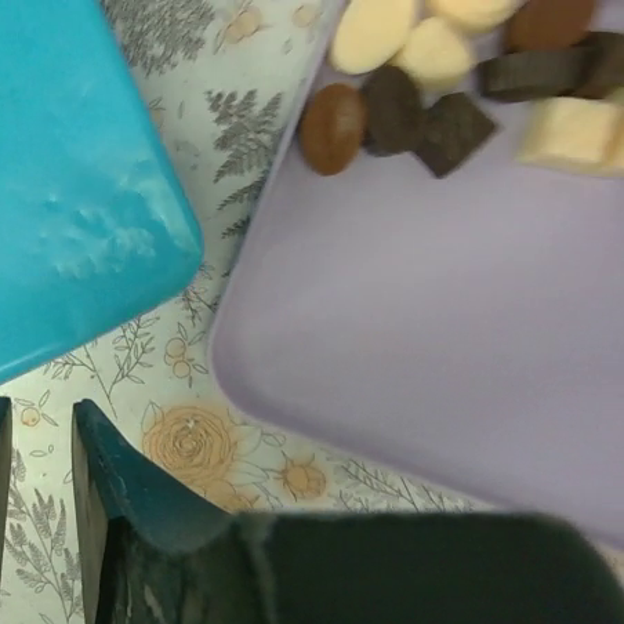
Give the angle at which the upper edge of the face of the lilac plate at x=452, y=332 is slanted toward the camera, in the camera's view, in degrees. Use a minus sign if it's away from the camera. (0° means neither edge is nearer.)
6
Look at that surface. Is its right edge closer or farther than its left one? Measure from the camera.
farther
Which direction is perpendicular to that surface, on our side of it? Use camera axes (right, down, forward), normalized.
x=0.31, y=0.06, z=-0.95
